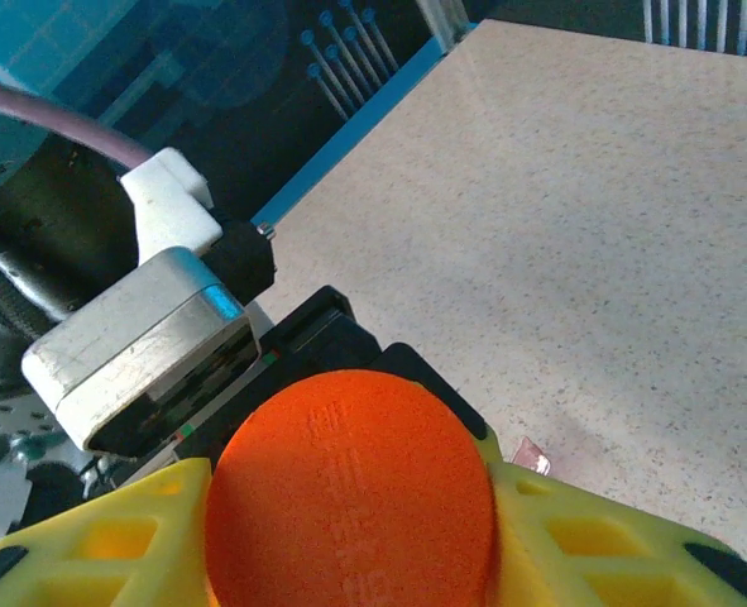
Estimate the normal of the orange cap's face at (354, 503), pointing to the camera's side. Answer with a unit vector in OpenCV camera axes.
x=0.00, y=-0.55, z=-0.83
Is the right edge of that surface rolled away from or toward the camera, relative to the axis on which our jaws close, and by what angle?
toward by 2°
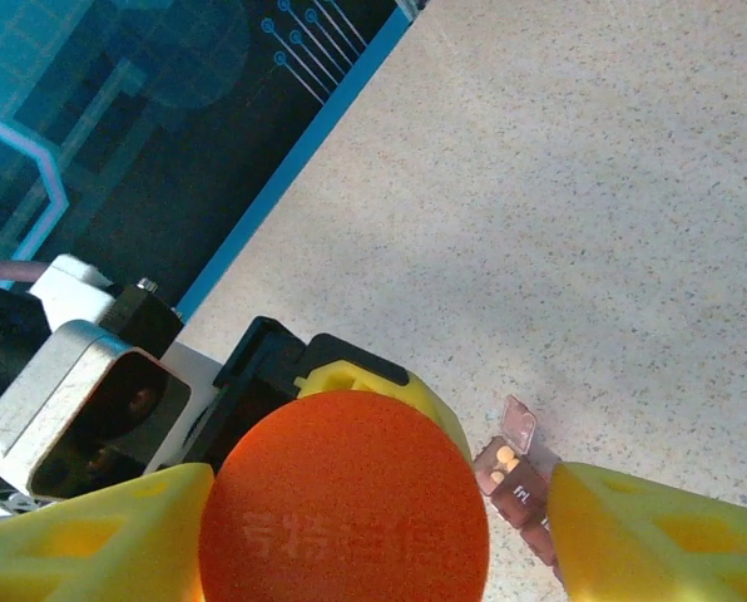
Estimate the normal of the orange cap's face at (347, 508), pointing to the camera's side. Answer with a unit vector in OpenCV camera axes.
x=-0.07, y=-0.41, z=-0.91
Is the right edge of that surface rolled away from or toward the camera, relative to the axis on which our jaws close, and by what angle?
toward by 3°
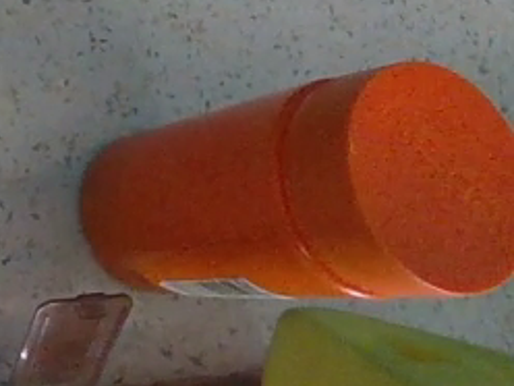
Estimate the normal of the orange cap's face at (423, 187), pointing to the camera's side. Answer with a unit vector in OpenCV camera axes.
x=0.64, y=-0.12, z=-0.76
